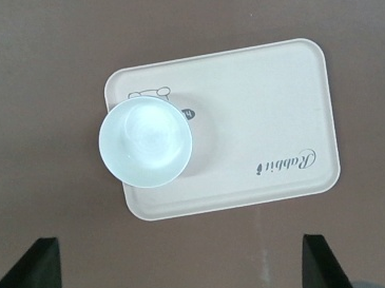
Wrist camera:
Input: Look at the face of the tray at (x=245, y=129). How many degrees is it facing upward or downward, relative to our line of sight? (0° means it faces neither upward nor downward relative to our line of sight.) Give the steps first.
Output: Normal (right, down, forward): (-0.05, 0.24, -0.97)
Result: Down by 12°.
